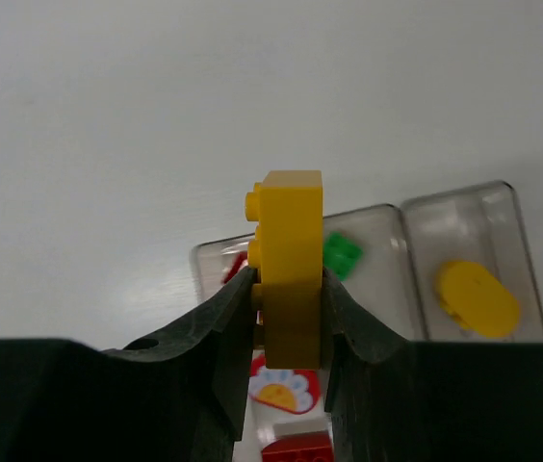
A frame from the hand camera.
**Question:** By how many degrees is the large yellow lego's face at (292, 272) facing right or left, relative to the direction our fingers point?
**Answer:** 0°.

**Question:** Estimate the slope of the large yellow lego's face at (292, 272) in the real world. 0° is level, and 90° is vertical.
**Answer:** 20°.

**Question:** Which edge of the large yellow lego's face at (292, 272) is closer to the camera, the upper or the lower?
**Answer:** Upper.

